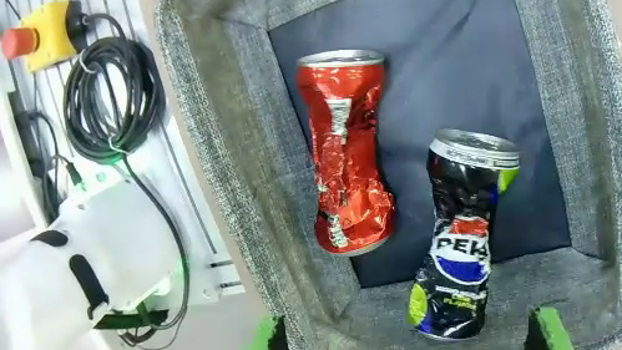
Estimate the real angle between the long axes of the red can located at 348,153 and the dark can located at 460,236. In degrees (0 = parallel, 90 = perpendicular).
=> 10 deg
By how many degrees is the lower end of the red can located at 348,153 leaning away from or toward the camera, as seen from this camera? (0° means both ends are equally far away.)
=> 21 deg away from the camera
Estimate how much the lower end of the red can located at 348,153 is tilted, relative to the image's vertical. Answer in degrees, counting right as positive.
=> 6
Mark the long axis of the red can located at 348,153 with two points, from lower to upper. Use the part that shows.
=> 360,254 and 338,51
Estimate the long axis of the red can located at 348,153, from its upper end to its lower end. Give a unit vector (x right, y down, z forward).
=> (0.13, 0.92, 0.37)
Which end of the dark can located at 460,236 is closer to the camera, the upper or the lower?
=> The upper end
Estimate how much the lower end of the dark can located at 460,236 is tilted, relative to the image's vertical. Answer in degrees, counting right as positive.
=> -10
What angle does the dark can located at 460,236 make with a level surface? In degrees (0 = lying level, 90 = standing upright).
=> 1 deg
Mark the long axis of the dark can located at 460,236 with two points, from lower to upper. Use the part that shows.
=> 441,339 and 476,132
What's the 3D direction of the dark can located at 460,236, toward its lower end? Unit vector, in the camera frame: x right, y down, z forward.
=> (-0.03, 0.94, 0.33)
